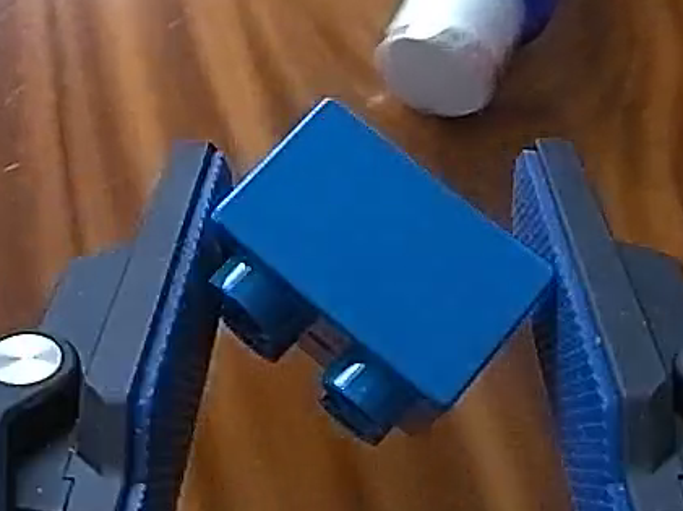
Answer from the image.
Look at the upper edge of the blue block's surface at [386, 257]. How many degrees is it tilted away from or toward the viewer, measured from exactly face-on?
away by 18 deg
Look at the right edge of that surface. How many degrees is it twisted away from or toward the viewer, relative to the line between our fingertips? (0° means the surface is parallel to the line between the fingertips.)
away by 3 deg
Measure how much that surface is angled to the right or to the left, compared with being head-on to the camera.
right by 6 deg
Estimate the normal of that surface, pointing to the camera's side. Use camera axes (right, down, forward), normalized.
(0.05, -0.30, -0.95)
